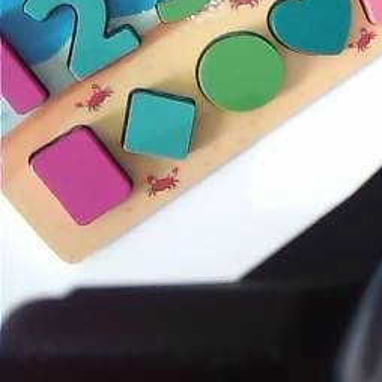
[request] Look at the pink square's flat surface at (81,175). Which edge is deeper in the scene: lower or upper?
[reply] the lower edge
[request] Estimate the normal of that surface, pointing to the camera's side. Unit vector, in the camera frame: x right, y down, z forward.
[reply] (0.04, 0.26, -0.97)
